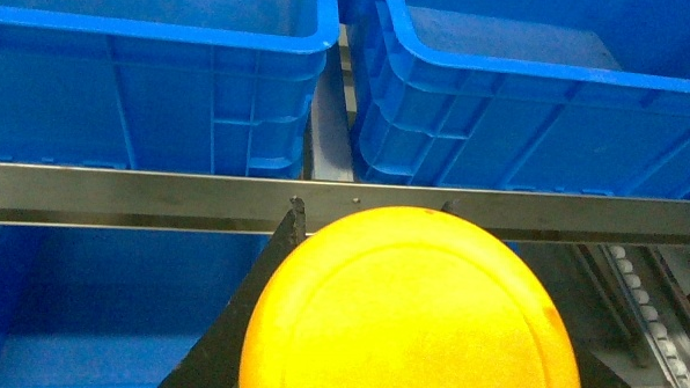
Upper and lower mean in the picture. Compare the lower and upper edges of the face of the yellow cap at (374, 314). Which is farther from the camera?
upper
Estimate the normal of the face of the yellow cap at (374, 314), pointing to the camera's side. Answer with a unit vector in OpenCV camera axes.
[-0.02, -0.40, -0.92]
